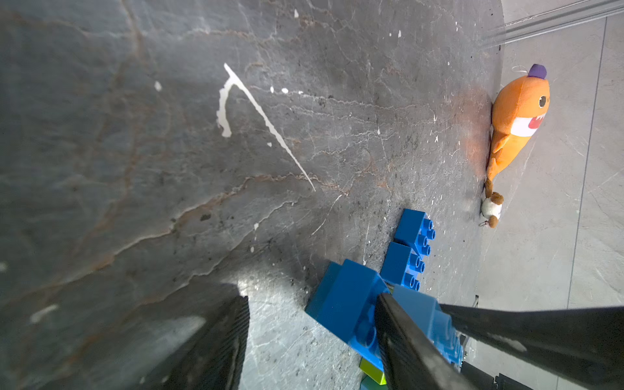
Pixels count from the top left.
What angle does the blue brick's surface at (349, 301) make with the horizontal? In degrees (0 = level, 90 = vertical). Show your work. Normal (right, down, forward): (-0.46, -0.62, -0.64)
Up: (0.70, 0.12, -0.70)
Result: 87°.
